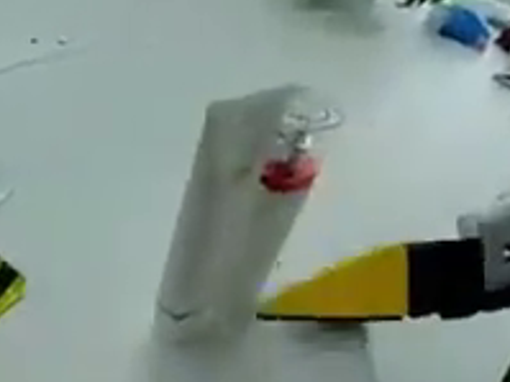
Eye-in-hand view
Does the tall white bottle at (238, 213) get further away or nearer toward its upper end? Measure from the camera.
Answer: Nearer.
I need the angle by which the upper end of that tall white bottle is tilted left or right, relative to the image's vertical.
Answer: Right by 19°.
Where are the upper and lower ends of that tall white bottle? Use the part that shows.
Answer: (286, 80) and (195, 347)
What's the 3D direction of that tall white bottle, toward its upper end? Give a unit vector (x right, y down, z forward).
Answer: [0.27, -0.77, -0.57]
